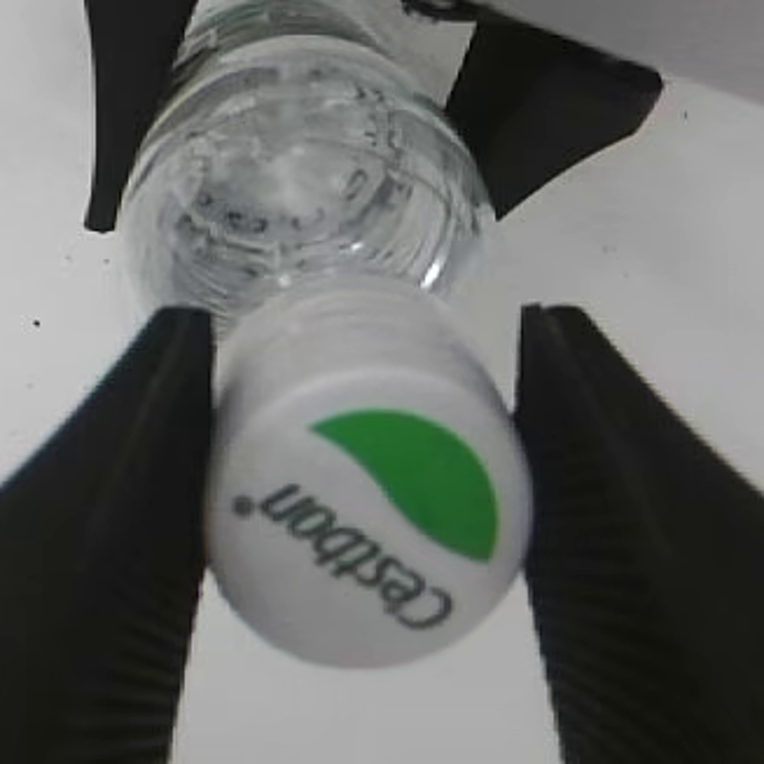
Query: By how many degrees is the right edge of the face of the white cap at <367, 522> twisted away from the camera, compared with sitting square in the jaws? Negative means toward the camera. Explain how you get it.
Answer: Normal (right, down, forward): x=0.06, y=0.42, z=-0.90
Line between the fingertips: x=1.00, y=-0.01, z=0.03
Result: 2
